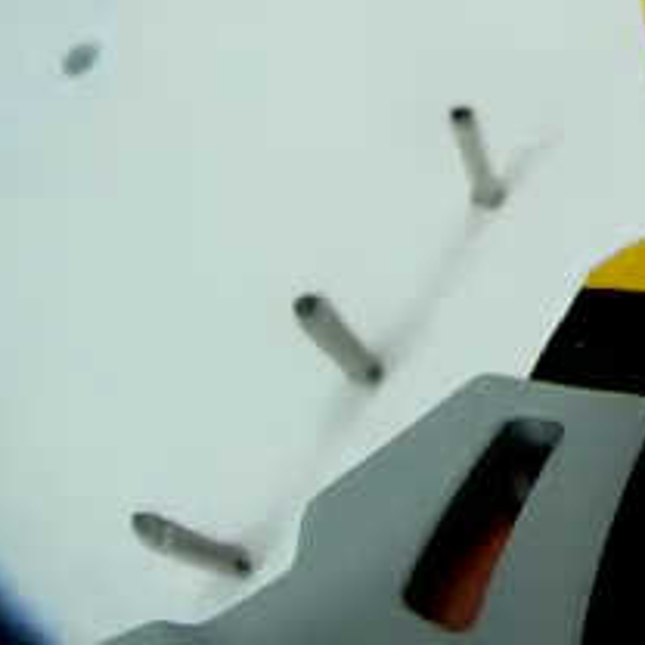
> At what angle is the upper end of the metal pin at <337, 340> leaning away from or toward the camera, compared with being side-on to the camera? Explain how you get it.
Ends: upper <298, 296>; lower <377, 382>
Axis, lower to upper (right, down, forward): x=-0.39, y=-0.45, z=-0.80
Result: Toward by 56 degrees
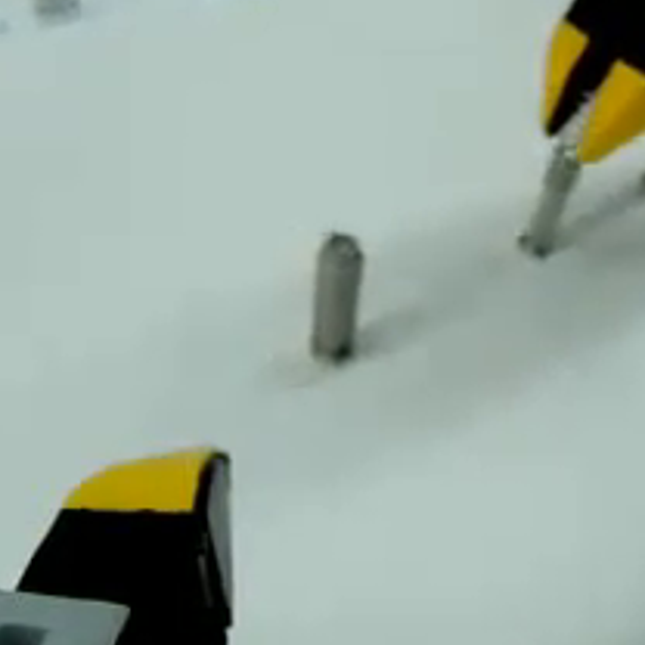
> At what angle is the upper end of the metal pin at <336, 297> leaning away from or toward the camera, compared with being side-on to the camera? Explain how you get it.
Ends: upper <341, 234>; lower <332, 360>
Axis, lower to upper (right, down, forward): x=0.04, y=-0.64, z=-0.76
Result: Toward by 48 degrees
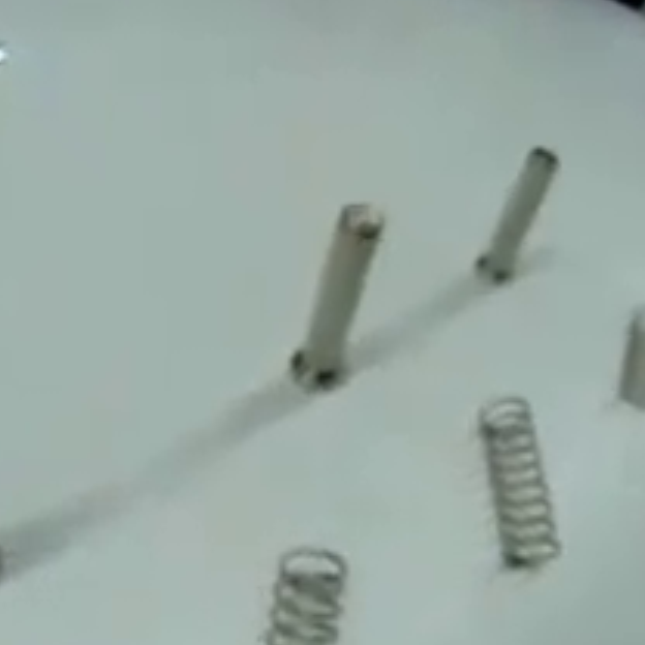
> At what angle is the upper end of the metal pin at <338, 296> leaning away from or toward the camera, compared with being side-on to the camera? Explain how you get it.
Ends: upper <365, 204>; lower <312, 388>
Axis, lower to upper (right, down, forward): x=0.20, y=-0.74, z=-0.64
Result: Toward by 38 degrees
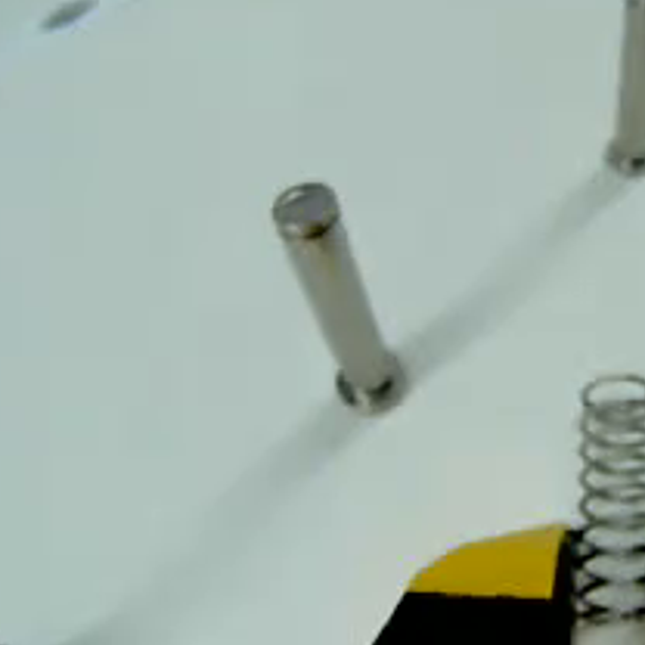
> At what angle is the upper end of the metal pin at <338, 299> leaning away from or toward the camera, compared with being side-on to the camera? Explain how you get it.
Ends: upper <299, 185>; lower <383, 410>
Axis, lower to upper (right, down, forward): x=-0.26, y=-0.59, z=-0.77
Result: Toward by 51 degrees
